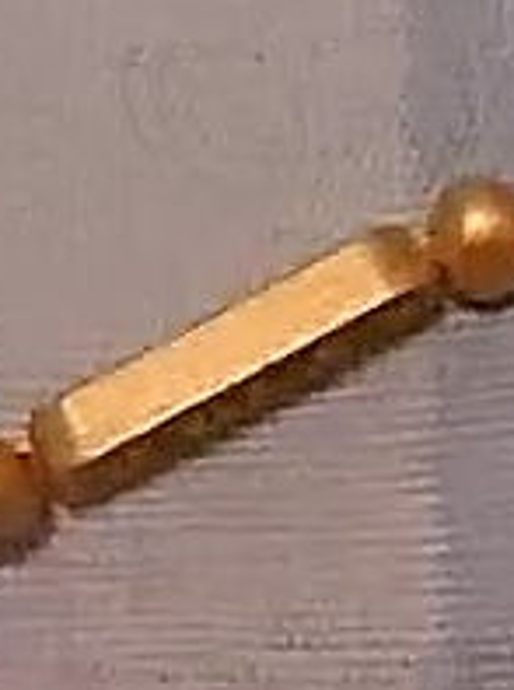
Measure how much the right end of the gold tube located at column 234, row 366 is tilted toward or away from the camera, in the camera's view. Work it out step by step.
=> Ends: right column 427, row 256; left column 40, row 474
Axis, left to right (right, down, forward): [0.87, -0.50, 0.00]
Result: 1 deg toward
